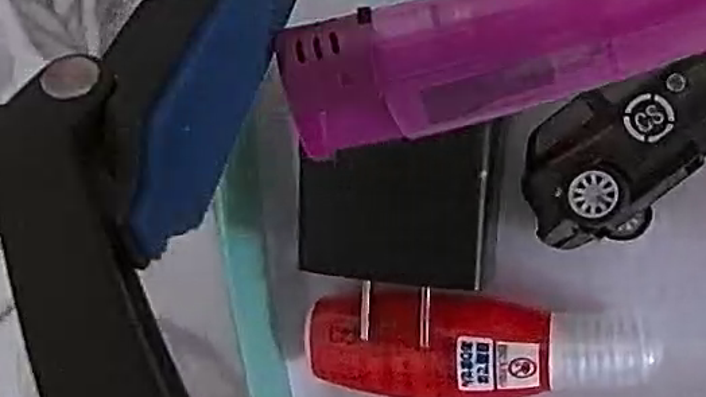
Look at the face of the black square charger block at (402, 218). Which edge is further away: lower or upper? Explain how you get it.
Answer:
Normal (right, down, forward): [-0.29, 0.20, -0.94]
Result: Lower
